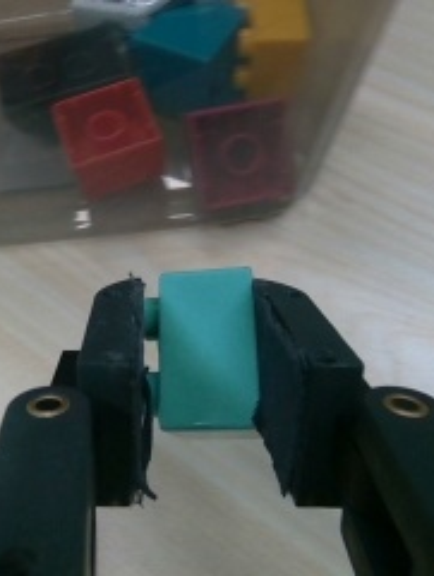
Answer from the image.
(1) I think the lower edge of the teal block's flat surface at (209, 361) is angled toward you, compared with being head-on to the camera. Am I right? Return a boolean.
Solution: True
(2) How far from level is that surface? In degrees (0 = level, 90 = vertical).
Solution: 2°
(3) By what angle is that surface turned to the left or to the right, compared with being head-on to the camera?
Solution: 2° right
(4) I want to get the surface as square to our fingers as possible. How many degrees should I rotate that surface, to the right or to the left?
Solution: Turn it 5° right
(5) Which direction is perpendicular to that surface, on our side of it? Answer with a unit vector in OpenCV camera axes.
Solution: x=0.05, y=-0.43, z=-0.90
